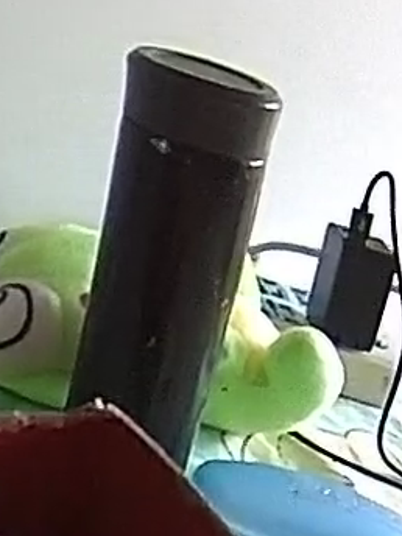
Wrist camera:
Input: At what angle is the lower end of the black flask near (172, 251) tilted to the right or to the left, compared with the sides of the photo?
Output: To the left by 14 degrees.
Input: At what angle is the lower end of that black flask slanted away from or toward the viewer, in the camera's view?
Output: Away from the viewer by 19 degrees.
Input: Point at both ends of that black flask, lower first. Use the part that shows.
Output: (118, 441) and (216, 61)
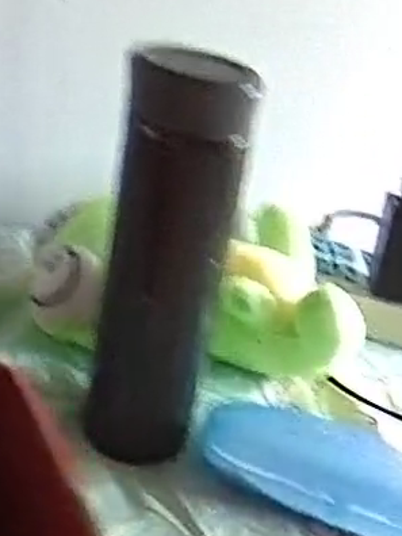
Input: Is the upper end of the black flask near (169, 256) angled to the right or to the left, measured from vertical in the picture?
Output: To the right.
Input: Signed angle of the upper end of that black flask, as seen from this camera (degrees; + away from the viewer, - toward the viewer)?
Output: -24
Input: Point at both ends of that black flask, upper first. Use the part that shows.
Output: (199, 50) and (127, 462)
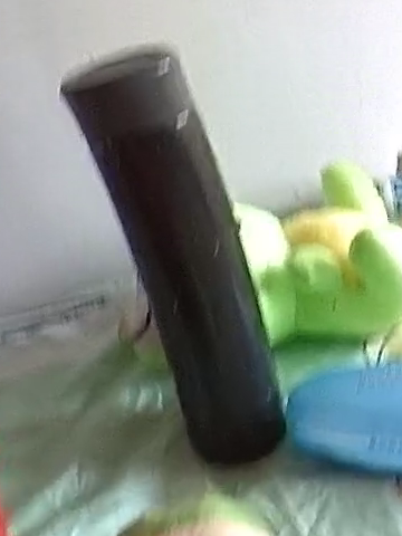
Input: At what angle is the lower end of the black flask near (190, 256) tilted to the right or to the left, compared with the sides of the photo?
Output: To the right by 17 degrees.
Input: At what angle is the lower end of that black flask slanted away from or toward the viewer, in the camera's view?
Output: Away from the viewer by 23 degrees.
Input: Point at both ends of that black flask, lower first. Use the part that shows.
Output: (241, 463) and (114, 56)
